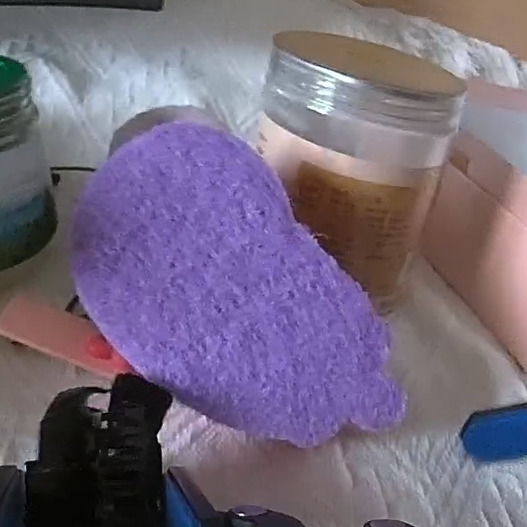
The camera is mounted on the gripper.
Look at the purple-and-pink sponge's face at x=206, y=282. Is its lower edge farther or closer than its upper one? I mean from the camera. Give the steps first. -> Normal (right, down, forward): (-0.01, -0.23, -0.97)
Result: closer
